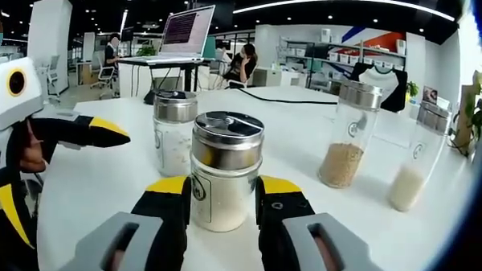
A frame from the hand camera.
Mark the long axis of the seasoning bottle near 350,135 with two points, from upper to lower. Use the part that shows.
357,81 and 334,187

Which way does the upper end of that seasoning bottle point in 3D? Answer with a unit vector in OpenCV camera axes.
x=0.05, y=-0.94, z=-0.34

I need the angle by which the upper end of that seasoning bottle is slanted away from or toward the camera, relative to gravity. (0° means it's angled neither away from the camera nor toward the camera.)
2 degrees away from the camera

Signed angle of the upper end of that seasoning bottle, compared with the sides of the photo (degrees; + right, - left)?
12

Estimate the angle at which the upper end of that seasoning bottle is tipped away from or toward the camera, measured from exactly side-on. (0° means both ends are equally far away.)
17 degrees toward the camera

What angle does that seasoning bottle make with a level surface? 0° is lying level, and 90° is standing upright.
84 degrees

